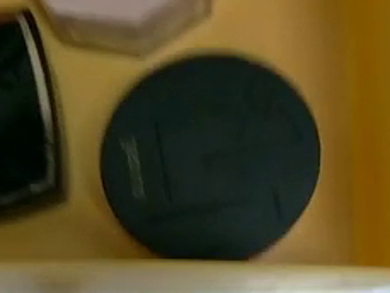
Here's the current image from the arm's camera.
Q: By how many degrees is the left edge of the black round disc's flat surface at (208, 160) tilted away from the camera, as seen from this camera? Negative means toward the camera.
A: -2
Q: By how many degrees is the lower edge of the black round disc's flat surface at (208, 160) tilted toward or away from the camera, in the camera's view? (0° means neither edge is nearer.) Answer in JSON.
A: {"direction": "toward", "degrees": 16}
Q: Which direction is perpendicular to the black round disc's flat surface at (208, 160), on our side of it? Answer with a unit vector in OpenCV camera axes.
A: x=0.01, y=-0.30, z=-0.95
